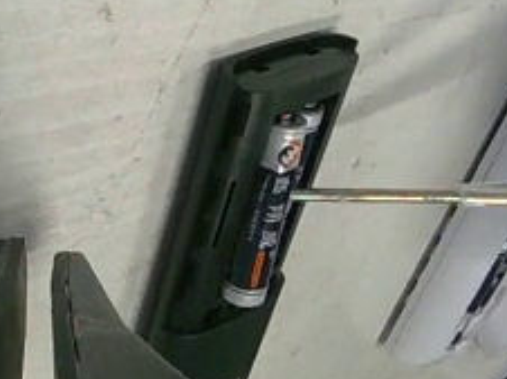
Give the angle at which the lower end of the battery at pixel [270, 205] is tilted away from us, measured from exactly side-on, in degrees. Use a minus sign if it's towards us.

29

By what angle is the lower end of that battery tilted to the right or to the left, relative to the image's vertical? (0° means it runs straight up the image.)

17° to the left

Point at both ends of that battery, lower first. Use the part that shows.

[239, 307] and [301, 101]

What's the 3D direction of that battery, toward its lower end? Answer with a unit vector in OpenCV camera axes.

x=-0.24, y=0.85, z=0.46

